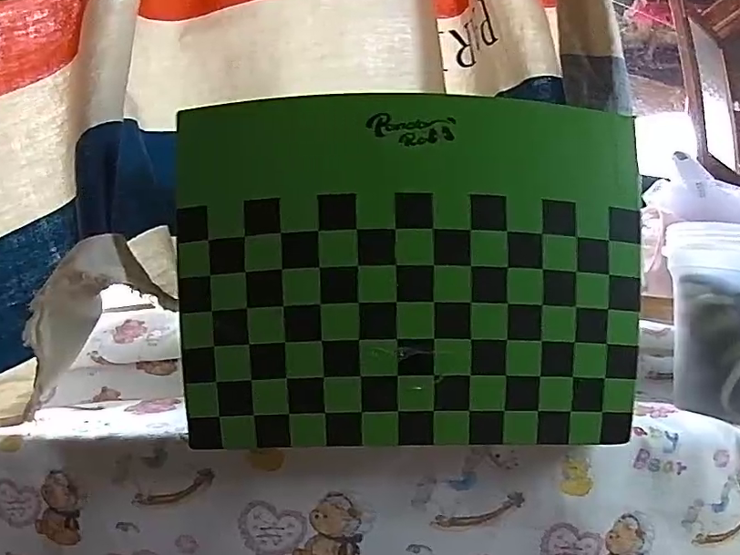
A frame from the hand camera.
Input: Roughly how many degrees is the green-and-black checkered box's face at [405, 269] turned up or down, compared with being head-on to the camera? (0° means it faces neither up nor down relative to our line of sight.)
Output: up by 2°
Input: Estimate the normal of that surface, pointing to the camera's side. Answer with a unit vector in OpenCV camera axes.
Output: x=0.00, y=-0.02, z=-1.00
